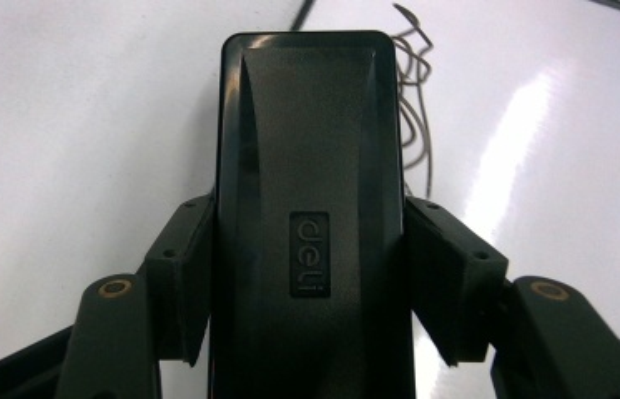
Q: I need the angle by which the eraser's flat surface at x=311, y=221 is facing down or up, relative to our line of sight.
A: up by 6°
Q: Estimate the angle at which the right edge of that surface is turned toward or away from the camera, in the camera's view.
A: away by 4°
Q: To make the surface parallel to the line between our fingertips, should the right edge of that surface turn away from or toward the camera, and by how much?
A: turn it away from the camera by 1°
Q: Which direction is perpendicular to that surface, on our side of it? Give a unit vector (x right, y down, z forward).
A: (0.07, -0.17, -0.98)
